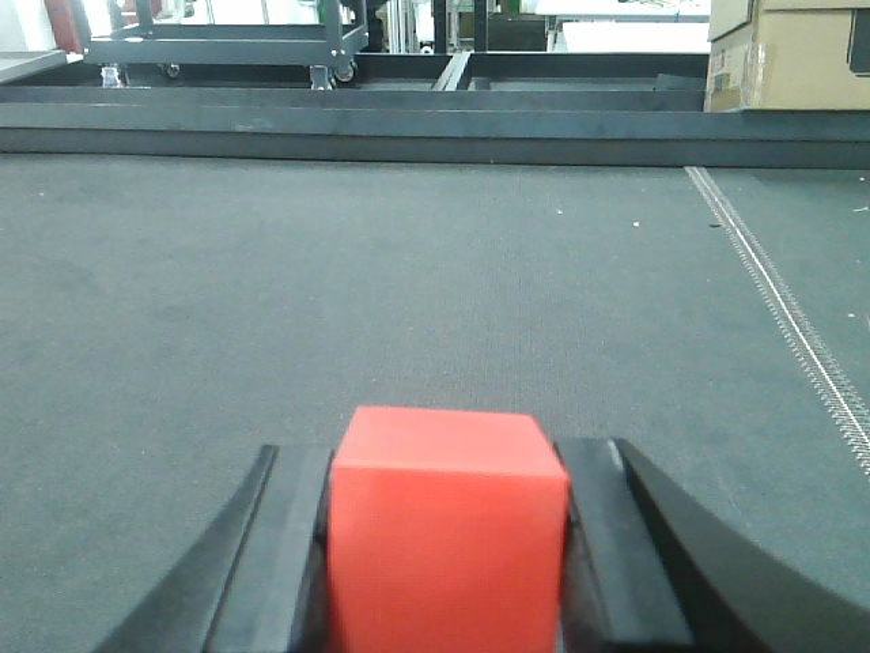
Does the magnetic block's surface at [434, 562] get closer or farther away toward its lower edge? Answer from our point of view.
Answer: Farther away.
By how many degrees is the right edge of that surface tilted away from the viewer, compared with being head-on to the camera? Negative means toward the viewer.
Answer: 1
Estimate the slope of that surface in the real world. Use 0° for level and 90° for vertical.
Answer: 72°.
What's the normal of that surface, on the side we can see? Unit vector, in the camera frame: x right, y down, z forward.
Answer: [0.02, 0.25, -0.97]
